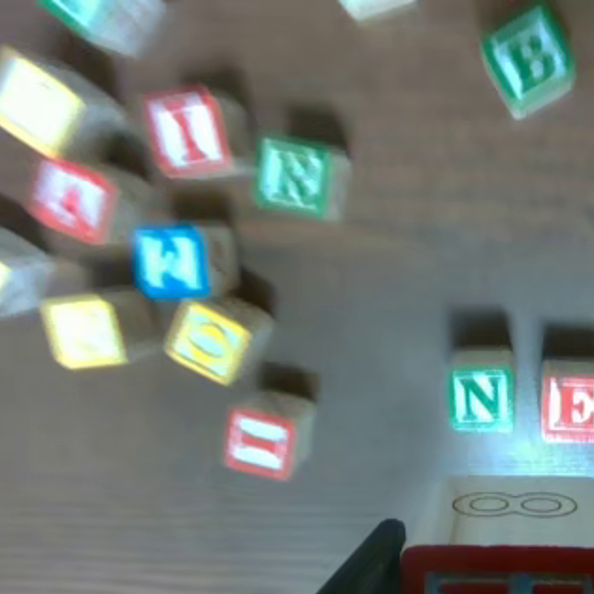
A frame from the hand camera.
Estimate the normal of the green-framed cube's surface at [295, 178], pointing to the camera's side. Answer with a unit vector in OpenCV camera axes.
[-0.32, 0.18, -0.93]
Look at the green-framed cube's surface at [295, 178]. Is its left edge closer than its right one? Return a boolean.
False
